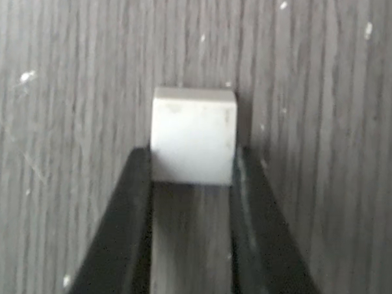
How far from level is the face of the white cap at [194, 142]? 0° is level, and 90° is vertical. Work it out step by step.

Normal (right, down, forward): [-0.03, 0.41, -0.91]
Up: [-0.01, 0.47, -0.88]
Result: 4°

